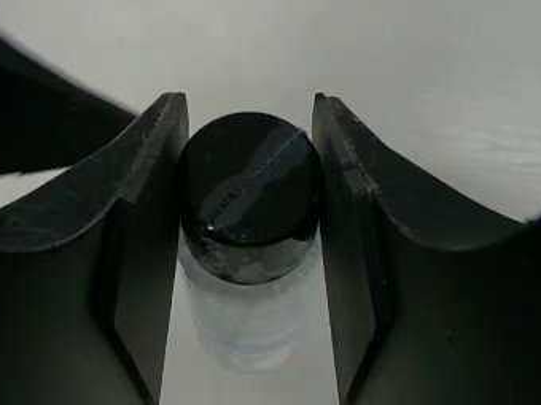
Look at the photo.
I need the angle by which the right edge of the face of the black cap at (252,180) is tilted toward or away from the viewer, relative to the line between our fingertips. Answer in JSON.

{"direction": "away", "degrees": 1}

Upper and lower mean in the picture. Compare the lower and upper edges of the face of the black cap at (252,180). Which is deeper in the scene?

upper

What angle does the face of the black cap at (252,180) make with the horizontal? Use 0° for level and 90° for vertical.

44°

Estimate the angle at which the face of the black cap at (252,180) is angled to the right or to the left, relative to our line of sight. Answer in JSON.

{"direction": "none", "degrees": 0}

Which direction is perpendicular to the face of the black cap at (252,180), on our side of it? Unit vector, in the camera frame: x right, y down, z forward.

(0.02, -0.49, -0.87)

